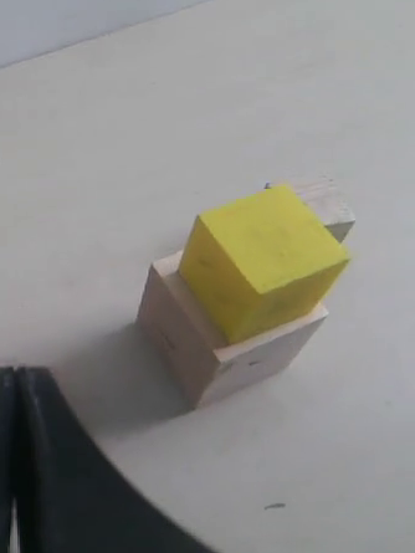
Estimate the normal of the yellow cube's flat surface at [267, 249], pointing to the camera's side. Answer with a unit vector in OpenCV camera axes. (0.22, -0.54, -0.81)
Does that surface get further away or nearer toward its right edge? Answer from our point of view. further away
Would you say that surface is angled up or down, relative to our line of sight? up
